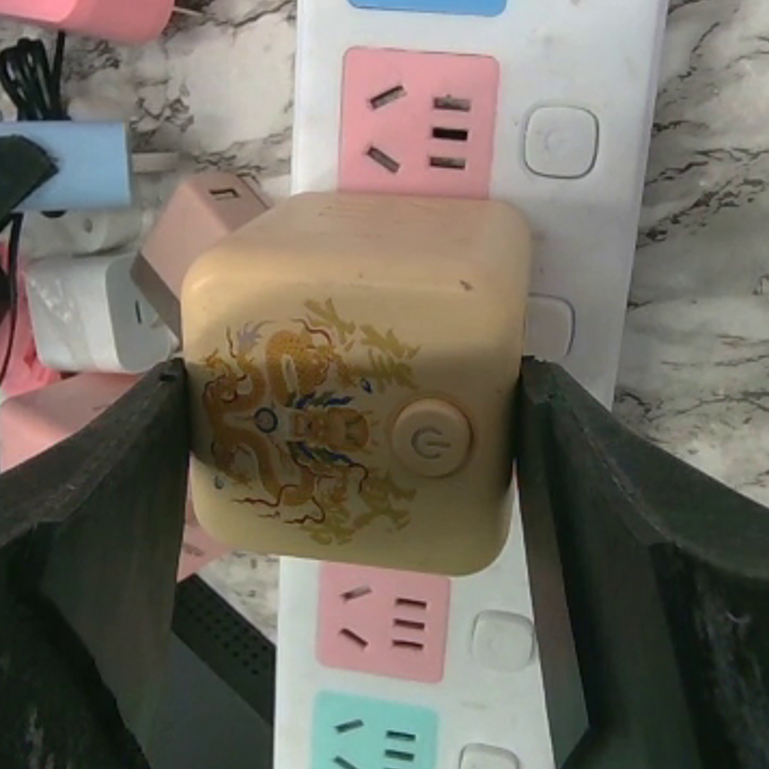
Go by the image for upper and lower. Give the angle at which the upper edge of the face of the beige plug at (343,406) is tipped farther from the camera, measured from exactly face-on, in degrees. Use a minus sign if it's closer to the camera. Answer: -25
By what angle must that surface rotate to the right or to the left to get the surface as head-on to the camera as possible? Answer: turn it 14° right
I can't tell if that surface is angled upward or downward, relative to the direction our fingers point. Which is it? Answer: up
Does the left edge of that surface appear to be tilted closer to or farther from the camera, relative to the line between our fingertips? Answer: farther
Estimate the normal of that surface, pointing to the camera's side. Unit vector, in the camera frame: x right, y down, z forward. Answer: (-0.18, 0.39, -0.90)
